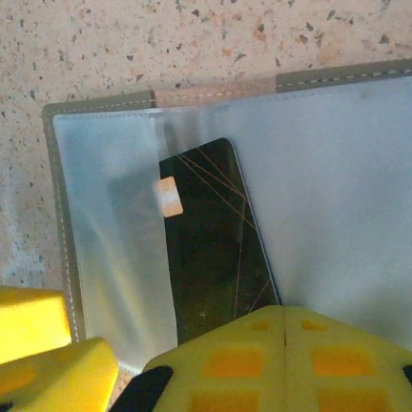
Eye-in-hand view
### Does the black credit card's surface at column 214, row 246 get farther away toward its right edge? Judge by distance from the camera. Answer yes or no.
No

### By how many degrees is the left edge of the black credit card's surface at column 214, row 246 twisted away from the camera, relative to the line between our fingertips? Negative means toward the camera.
31

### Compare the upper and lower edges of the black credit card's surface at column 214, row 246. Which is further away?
Lower

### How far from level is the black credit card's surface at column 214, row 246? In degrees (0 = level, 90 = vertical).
2°

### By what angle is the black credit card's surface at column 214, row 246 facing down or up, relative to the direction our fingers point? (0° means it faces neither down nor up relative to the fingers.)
17° up

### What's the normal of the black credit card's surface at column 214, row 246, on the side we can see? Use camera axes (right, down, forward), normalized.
x=-0.68, y=0.18, z=-0.71

